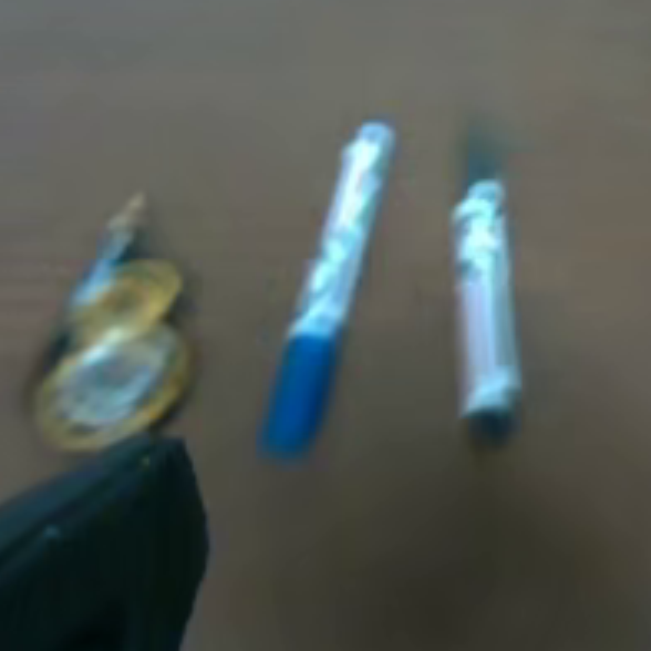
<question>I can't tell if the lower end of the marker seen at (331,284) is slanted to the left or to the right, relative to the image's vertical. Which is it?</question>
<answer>to the left</answer>
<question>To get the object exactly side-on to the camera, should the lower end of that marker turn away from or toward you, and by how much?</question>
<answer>turn it 35° away from me</answer>
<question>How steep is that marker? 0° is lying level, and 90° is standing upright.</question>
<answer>1°</answer>
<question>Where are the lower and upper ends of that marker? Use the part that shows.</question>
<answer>(283,456) and (376,122)</answer>
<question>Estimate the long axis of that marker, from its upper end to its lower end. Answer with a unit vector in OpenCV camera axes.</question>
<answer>x=-0.20, y=0.82, z=-0.53</answer>
